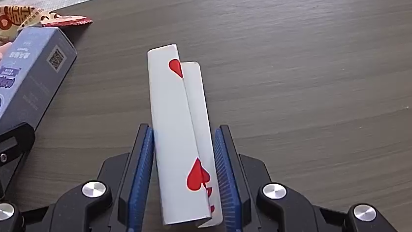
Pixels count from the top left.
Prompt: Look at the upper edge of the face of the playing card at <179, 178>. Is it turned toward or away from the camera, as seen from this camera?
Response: Away

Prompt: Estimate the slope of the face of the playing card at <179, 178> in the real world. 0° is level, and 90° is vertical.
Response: 8°

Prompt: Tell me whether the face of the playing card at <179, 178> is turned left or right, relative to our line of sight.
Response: Left

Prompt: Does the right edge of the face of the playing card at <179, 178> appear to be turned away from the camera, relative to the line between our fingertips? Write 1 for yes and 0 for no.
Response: 0

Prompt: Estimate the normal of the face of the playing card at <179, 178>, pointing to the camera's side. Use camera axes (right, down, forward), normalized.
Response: [-0.09, -0.46, -0.88]

